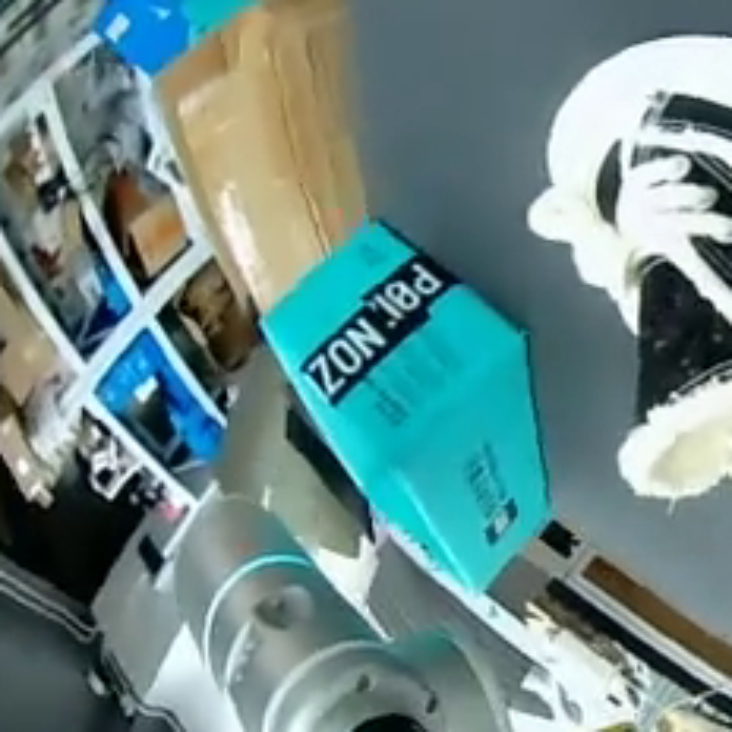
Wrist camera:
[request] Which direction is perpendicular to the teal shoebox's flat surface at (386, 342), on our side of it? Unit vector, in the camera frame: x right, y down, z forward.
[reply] x=-0.27, y=-0.57, z=-0.78
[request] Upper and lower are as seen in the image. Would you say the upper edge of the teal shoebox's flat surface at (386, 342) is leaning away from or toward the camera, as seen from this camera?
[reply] away
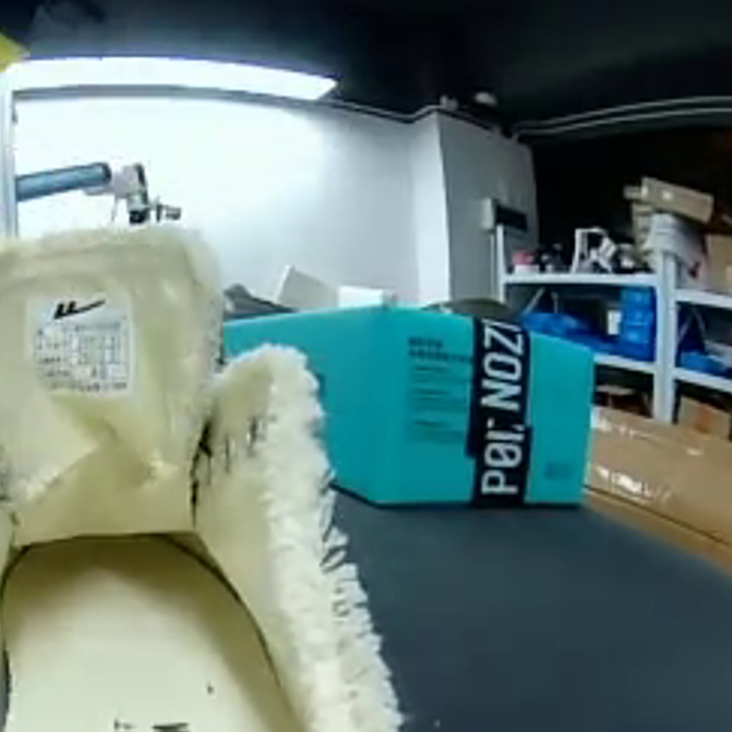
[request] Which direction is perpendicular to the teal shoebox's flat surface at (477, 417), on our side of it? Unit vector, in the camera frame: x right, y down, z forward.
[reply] x=0.50, y=0.04, z=-0.86
